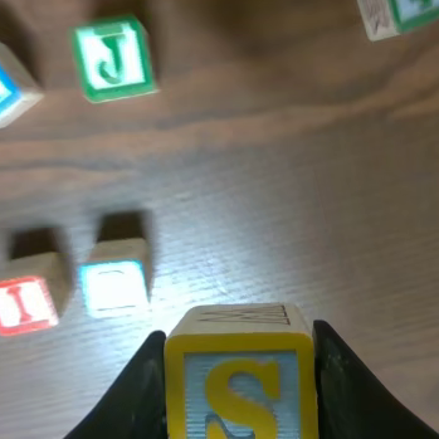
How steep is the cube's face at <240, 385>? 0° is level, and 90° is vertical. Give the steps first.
Normal (right, down, forward): (-0.04, -0.02, -1.00)
Up: (0.07, 0.31, -0.95)
Result: 20°
